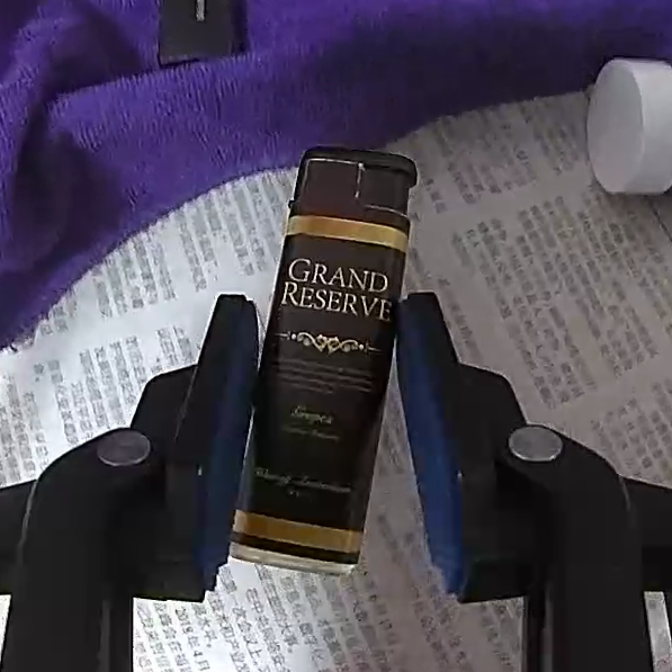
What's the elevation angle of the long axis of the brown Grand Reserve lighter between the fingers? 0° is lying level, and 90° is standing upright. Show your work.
Ends: lower <297, 568>; upper <353, 149>
Axis, upper to lower (right, down, forward): [-0.12, 0.97, -0.19]
Up: [0.07, -0.27, -0.96]
Result: 5°

